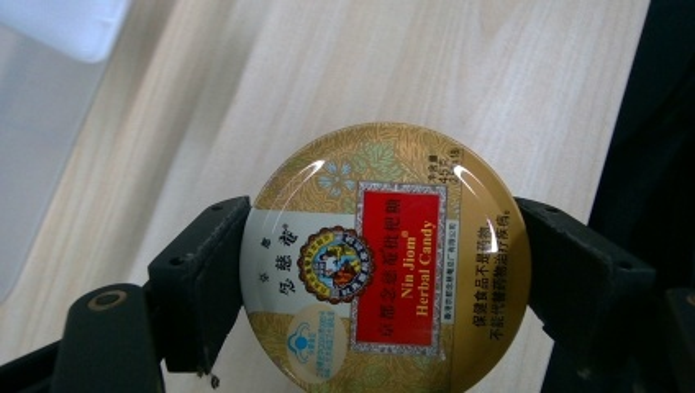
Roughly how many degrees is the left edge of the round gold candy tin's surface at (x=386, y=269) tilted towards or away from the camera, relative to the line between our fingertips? away from the camera by 2 degrees
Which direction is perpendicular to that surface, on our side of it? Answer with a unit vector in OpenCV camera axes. x=-0.04, y=-0.02, z=-1.00
